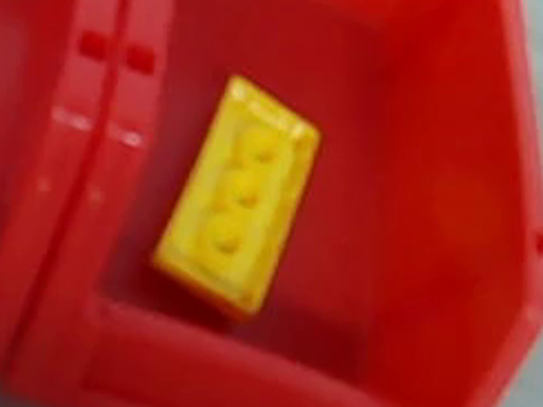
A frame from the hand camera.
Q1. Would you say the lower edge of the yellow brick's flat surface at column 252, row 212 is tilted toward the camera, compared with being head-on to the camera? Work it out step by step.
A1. Normal (right, down, forward): (0.40, -0.40, -0.82)
Result: Yep

